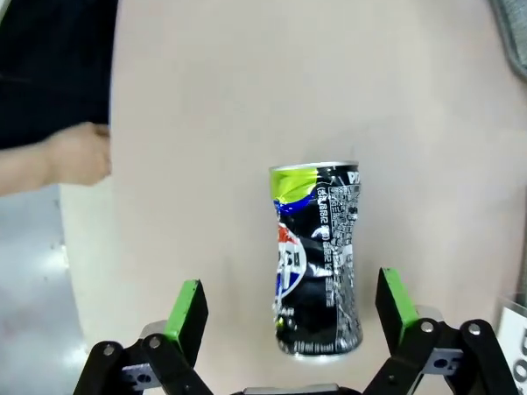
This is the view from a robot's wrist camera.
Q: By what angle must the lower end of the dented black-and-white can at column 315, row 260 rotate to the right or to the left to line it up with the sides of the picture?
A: Turn it 1 degree to the left
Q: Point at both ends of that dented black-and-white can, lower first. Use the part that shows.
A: column 315, row 357 and column 311, row 163
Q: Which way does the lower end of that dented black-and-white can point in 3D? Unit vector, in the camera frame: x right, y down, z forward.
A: (0.05, 1.00, 0.04)
